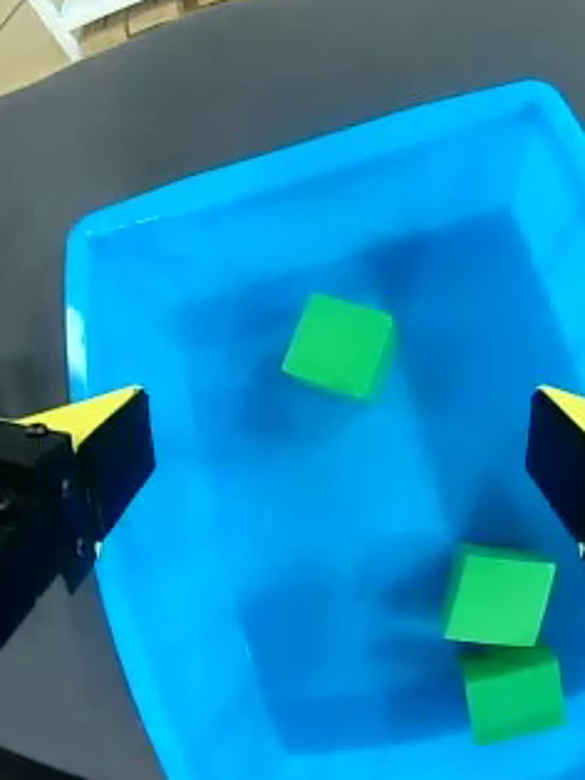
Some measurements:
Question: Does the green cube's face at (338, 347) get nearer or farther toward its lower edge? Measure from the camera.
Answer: nearer

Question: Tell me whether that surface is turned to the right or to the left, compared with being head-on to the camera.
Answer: to the left

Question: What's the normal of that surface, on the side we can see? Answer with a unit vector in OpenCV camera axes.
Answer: [-0.23, -0.15, -0.96]

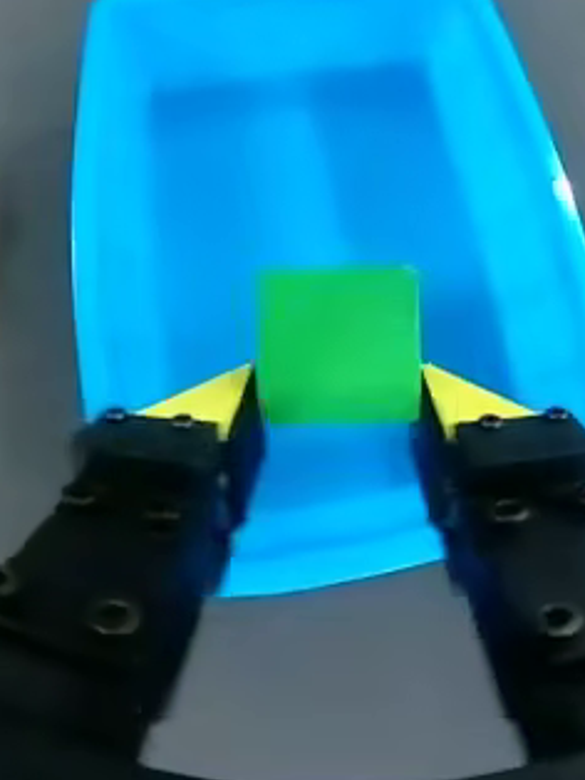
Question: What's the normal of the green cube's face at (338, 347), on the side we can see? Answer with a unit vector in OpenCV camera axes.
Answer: [-0.09, 0.14, -0.99]

